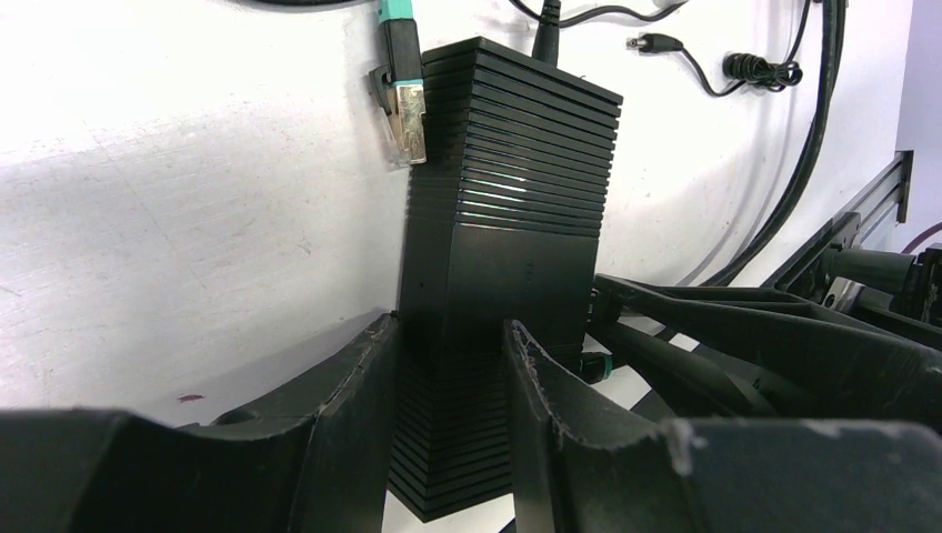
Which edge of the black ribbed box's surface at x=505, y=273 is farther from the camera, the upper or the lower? The lower edge
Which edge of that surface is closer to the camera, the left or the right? The left edge
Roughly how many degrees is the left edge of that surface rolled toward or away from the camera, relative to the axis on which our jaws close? 34 degrees toward the camera
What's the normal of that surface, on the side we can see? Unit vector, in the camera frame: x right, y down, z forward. (0.56, 0.16, -0.81)
